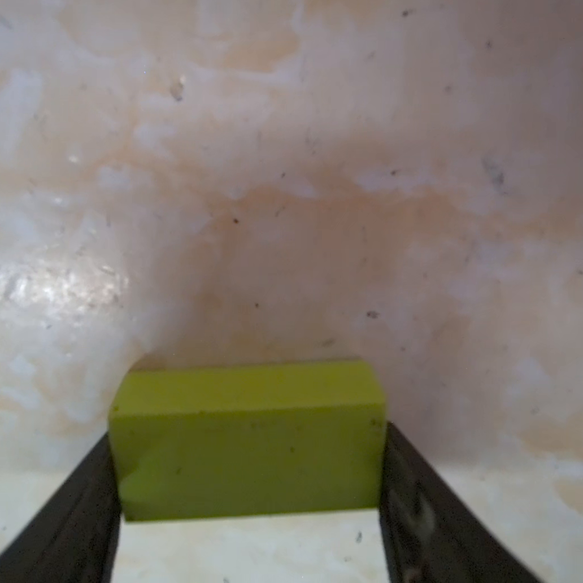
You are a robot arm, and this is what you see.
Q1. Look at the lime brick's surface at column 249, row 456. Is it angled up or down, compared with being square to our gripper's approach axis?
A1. up

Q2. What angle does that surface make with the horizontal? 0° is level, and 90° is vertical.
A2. 3 deg

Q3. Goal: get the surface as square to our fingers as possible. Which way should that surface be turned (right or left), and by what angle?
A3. turn it left by 1 deg

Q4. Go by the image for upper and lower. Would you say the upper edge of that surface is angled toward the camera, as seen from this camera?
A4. yes

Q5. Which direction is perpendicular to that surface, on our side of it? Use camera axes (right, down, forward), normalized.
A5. (0.13, 0.37, -0.92)

